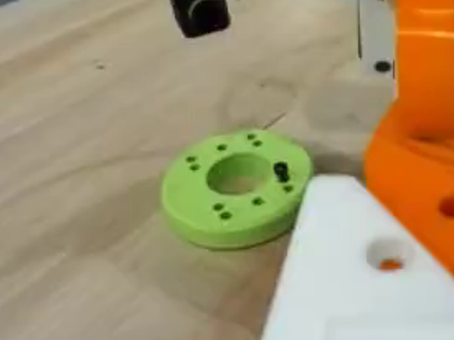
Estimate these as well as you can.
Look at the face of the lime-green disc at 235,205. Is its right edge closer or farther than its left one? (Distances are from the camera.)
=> Closer
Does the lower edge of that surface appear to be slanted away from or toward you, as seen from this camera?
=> Toward
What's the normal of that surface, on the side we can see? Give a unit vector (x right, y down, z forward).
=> (-0.19, -0.72, -0.67)
